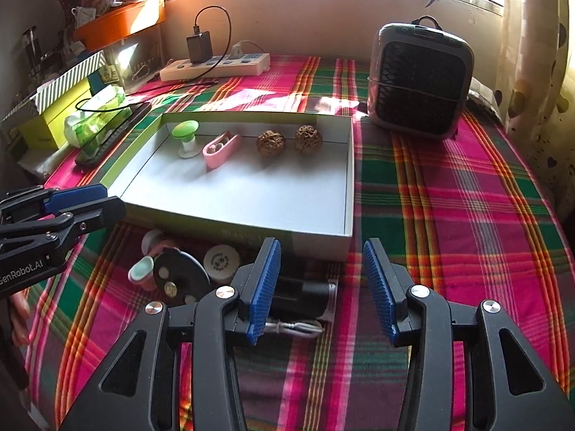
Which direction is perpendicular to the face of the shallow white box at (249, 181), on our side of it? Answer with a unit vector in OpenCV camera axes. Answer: [-0.08, -0.59, -0.80]
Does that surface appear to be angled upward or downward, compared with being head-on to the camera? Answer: Up.
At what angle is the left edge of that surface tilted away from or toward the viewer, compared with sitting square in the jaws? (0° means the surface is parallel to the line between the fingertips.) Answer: 1° toward.
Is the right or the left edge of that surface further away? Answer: Left.
